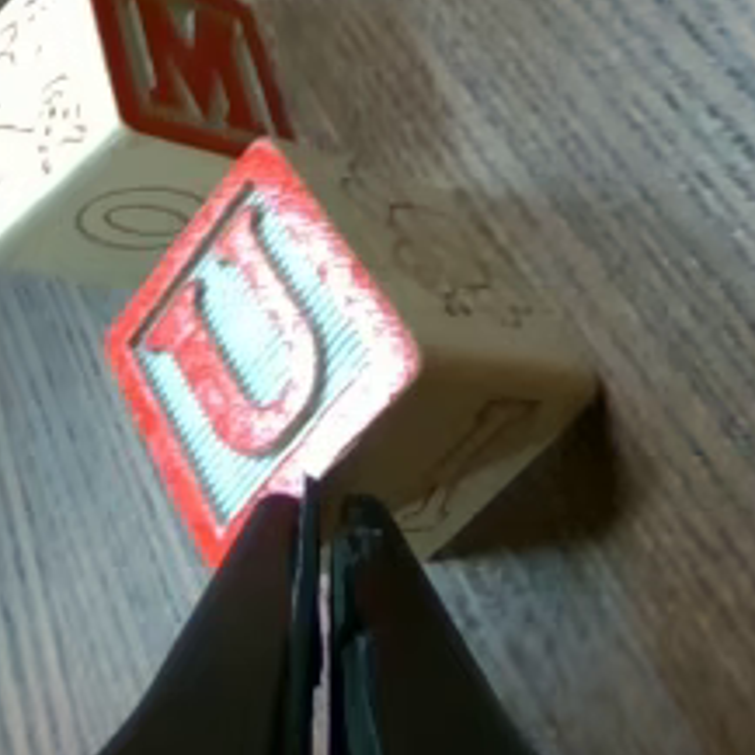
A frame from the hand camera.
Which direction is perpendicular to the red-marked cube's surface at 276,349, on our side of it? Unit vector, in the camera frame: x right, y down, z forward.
x=-0.60, y=-0.06, z=-0.80
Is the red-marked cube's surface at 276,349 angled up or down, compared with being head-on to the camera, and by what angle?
up by 7 deg
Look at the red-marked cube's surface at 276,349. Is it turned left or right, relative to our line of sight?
left
